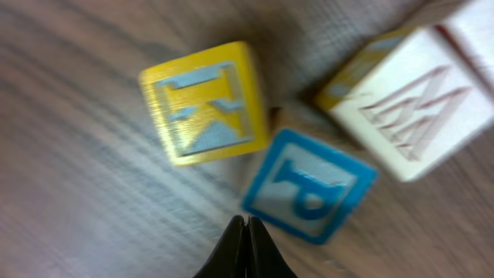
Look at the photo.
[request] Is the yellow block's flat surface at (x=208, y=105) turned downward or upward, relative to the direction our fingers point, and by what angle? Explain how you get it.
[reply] Normal (right, down, forward): [-0.08, 0.28, -0.96]
Fingers: [0.00, -0.42, 0.91]
Result: 9 degrees upward
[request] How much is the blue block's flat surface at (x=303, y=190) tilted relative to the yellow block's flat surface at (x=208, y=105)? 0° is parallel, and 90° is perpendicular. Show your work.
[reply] Normal (right, down, forward): [-0.10, 0.21, -0.97]
Other normal: [-0.08, 0.28, -0.96]
Result: 4 degrees
